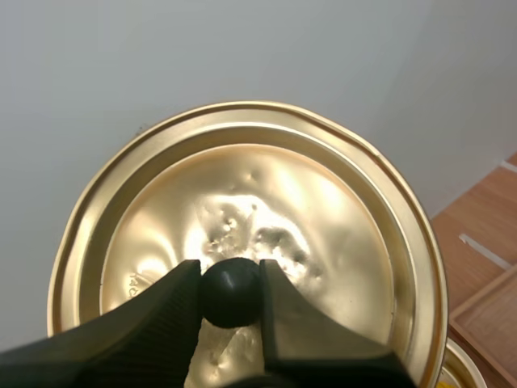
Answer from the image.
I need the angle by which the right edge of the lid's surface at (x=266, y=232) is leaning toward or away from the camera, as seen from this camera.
3 deg toward
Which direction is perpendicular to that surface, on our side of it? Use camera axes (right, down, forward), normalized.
[-0.08, -0.18, -0.98]
